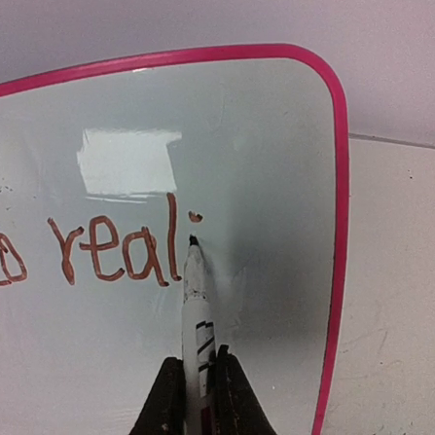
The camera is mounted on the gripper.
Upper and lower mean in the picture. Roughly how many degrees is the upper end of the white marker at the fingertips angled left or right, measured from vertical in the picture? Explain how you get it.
Ends: upper 195,235; lower 200,434
Result: Left by 1 degree
